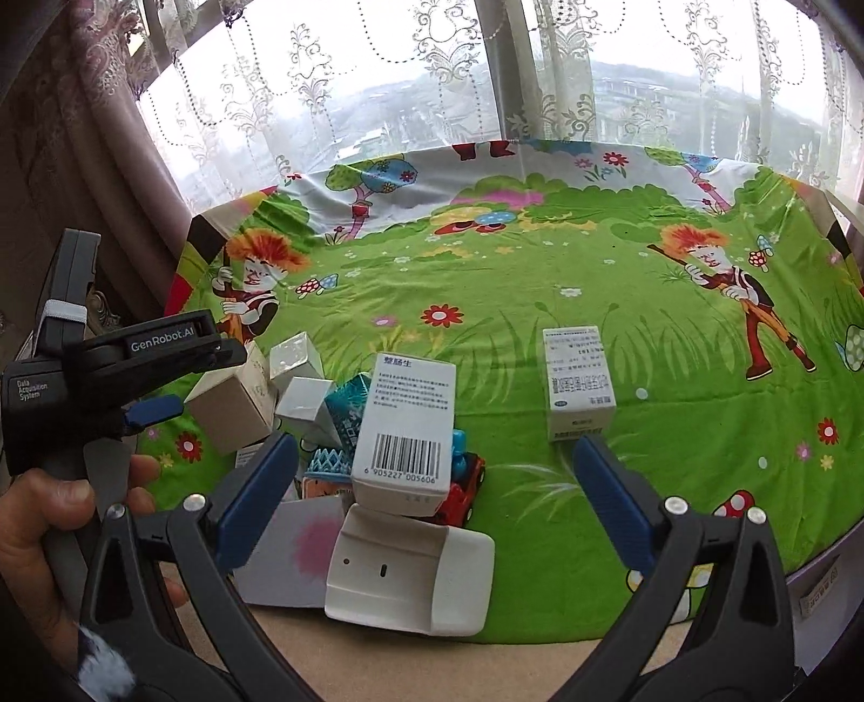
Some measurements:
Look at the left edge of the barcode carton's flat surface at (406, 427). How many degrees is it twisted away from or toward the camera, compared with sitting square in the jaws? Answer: 9° toward
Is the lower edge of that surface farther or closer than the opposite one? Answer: closer
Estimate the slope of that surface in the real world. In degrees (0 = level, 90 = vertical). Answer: 21°
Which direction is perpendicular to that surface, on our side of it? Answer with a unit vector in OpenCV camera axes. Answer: x=0.15, y=-0.64, z=-0.75
